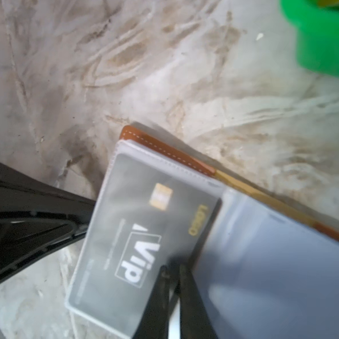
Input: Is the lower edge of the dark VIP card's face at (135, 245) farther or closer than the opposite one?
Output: Farther.
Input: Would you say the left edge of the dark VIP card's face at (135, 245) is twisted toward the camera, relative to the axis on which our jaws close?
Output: No.
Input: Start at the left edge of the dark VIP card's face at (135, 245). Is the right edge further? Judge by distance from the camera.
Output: No.
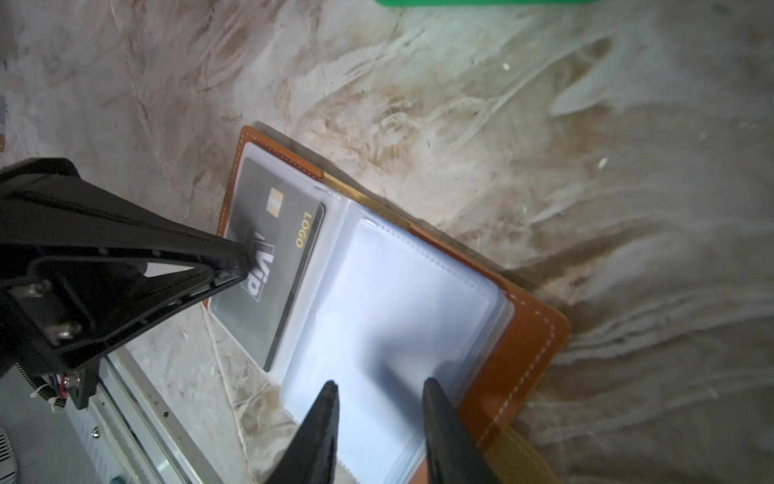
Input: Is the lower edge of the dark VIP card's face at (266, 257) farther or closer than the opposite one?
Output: Farther.
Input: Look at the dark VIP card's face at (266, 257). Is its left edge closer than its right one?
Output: No.
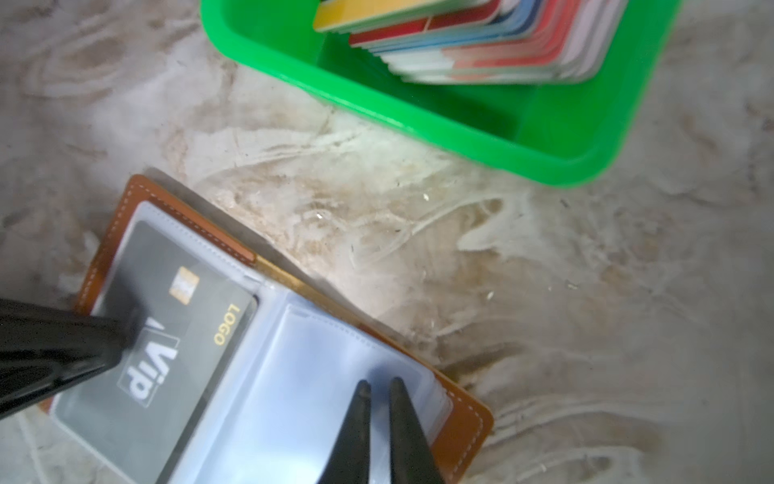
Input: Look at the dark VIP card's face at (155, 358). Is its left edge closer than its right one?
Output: No.
